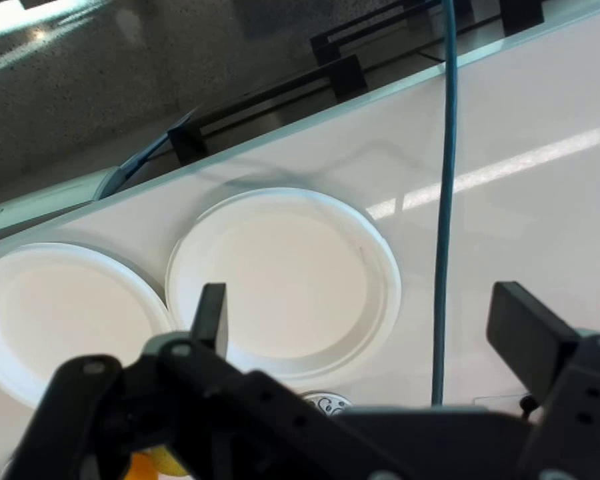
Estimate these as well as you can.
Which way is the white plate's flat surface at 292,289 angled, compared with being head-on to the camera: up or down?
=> Down.
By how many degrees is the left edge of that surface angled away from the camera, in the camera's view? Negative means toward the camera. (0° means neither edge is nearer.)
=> 3
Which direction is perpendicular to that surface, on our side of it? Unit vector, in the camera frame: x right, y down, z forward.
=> [-0.03, 0.43, -0.90]
